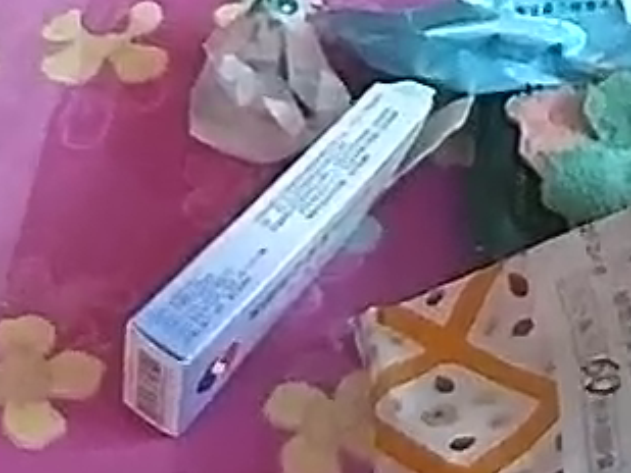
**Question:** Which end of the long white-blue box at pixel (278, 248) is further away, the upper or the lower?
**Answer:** the upper end

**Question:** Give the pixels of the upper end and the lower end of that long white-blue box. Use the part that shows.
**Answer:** (424, 82) and (128, 408)

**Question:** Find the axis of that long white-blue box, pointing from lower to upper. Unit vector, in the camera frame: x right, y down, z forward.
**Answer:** x=0.57, y=-0.67, z=0.47

